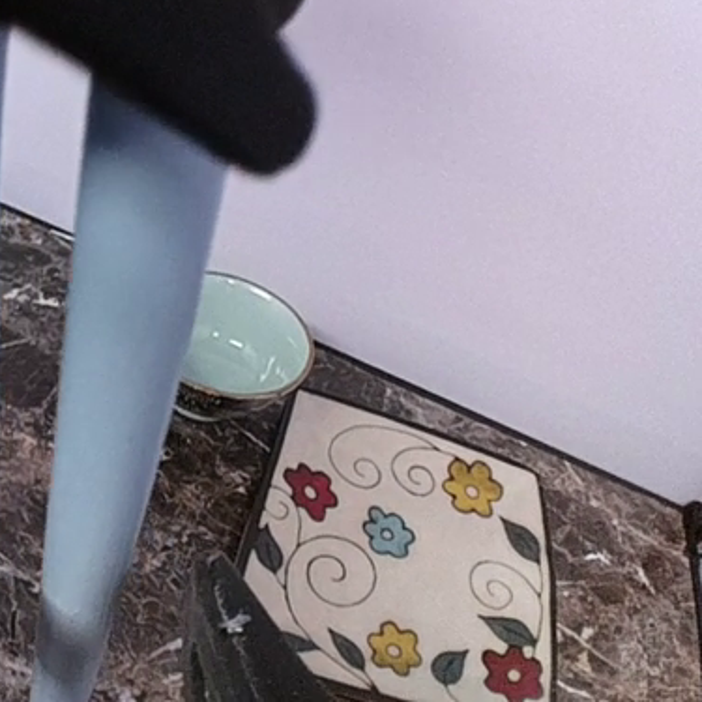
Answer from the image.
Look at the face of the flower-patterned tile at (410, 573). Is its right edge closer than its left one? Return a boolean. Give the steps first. Normal (right, down, forward): [0.37, -0.73, -0.57]
Result: False
